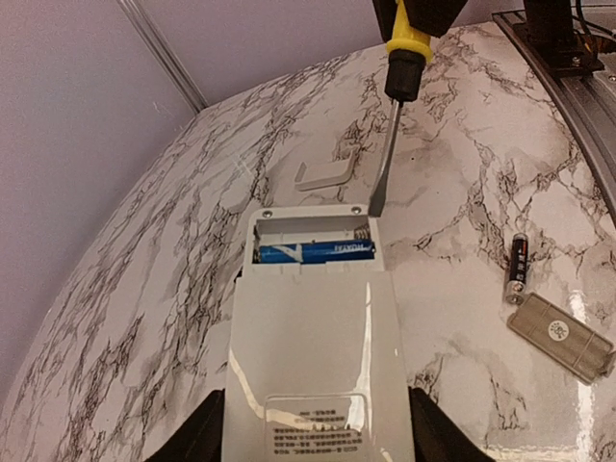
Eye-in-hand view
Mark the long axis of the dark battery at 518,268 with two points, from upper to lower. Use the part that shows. 521,233 and 513,304
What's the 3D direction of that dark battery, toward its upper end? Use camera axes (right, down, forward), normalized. [0.42, -0.78, 0.46]
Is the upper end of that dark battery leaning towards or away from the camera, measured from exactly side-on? Away from the camera.
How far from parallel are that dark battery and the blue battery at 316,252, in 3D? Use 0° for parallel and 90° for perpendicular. 64 degrees.
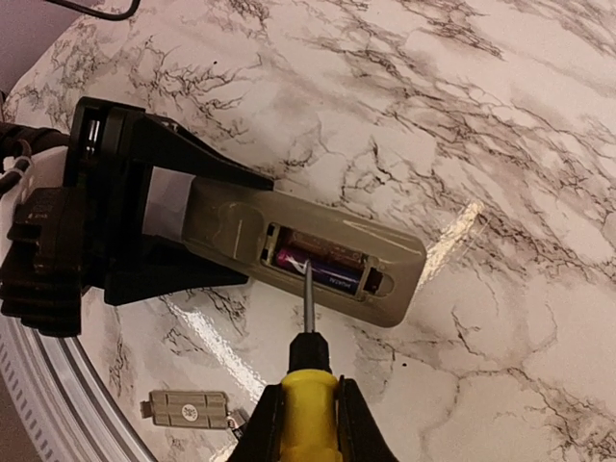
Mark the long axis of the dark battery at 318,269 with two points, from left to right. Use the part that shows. 277,253 and 359,285
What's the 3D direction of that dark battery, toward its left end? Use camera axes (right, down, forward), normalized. [-0.91, -0.33, 0.23]
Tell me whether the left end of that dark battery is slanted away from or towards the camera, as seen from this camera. Away from the camera.
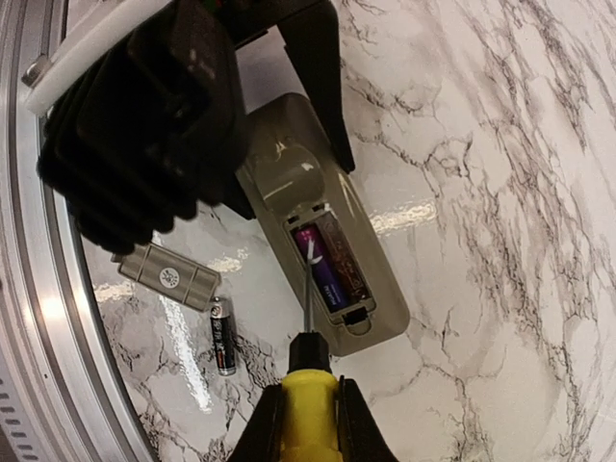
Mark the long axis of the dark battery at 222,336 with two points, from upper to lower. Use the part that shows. 219,296 and 227,375
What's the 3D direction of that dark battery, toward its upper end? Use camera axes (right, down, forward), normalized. [-0.05, -1.00, 0.04]
